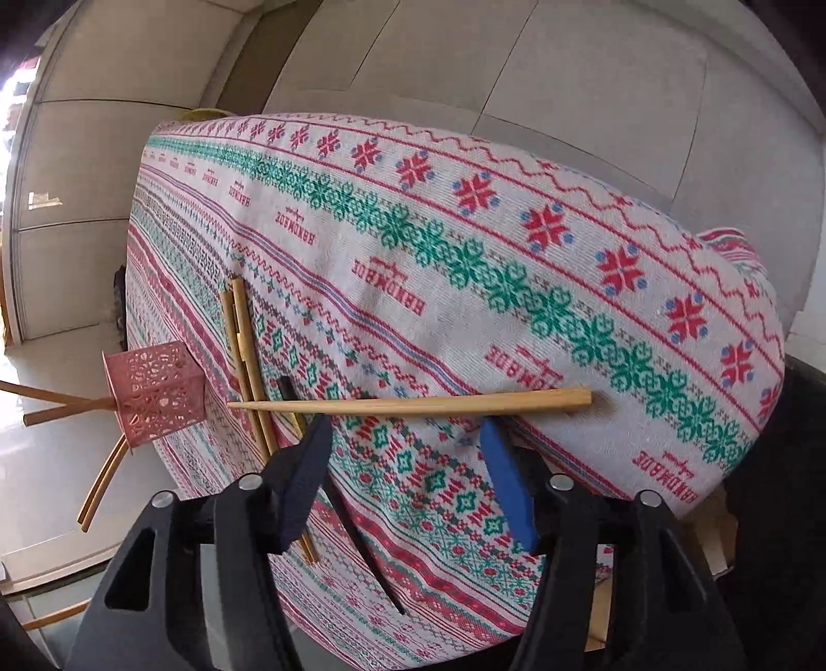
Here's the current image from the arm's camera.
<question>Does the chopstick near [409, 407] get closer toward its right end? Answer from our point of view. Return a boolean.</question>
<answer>true</answer>
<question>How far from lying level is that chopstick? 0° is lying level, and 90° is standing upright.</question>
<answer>0°</answer>
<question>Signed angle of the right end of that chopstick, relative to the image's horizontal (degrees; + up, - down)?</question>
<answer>1</answer>
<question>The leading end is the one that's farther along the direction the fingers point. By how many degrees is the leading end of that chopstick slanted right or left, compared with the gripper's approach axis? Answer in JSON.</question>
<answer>{"direction": "left", "degrees": 58}</answer>
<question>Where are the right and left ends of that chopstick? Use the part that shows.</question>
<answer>[591, 396] and [227, 403]</answer>
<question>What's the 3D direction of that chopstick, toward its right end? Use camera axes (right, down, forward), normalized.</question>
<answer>x=0.83, y=-0.14, z=-0.54</answer>
